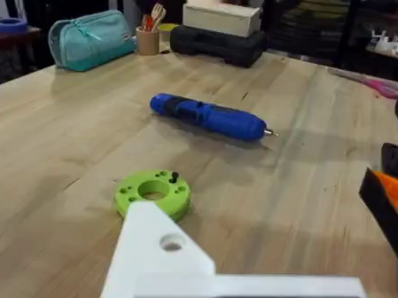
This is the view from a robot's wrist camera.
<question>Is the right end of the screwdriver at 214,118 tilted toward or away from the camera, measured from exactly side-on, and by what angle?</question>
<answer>21° toward the camera</answer>
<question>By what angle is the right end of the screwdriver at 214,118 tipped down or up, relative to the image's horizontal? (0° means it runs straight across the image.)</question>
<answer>16° down</answer>
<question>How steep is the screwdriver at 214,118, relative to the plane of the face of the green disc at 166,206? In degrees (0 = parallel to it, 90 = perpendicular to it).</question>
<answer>0°</answer>
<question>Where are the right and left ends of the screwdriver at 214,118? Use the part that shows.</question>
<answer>277,135 and 150,100</answer>
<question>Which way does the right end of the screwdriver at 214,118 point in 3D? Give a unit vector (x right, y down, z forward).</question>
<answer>[0.89, 0.28, -0.36]</answer>
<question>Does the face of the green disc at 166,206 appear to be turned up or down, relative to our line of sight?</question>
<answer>up</answer>
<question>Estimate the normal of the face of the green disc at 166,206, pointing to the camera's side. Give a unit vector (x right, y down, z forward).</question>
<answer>[0.04, -0.84, -0.55]</answer>
